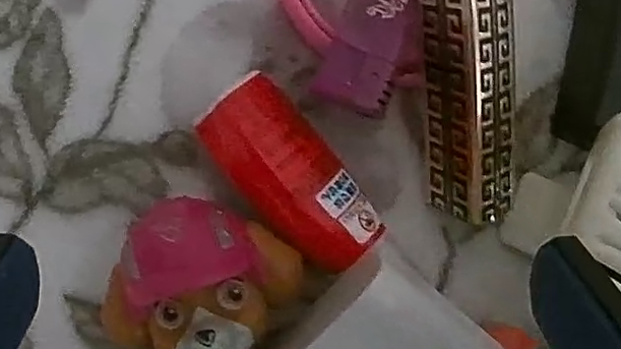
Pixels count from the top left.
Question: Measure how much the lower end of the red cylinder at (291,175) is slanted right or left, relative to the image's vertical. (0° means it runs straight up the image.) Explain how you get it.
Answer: Ends: lower (360,257); upper (224,93)
Result: Right by 40°

